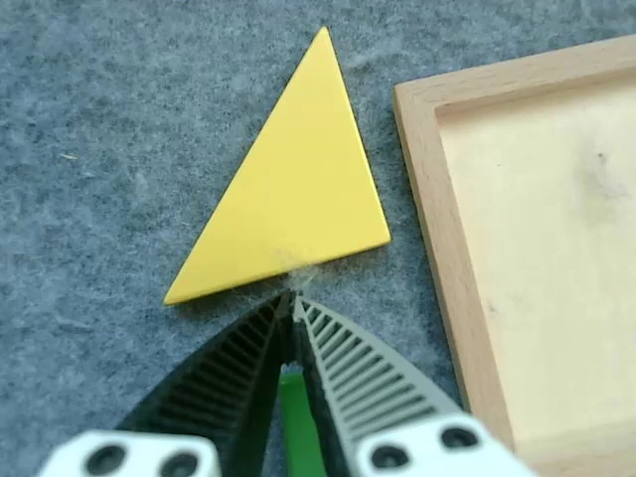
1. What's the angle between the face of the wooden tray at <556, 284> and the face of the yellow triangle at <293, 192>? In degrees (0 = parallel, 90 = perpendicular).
0 degrees.
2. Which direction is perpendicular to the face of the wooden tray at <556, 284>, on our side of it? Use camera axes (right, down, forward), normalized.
(-0.03, -0.09, -1.00)
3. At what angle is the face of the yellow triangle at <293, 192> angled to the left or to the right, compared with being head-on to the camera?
To the left by 5 degrees.
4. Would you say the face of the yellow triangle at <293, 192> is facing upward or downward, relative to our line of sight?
Upward.
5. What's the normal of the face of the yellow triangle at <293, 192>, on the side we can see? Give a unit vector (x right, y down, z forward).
(-0.03, -0.10, -0.99)
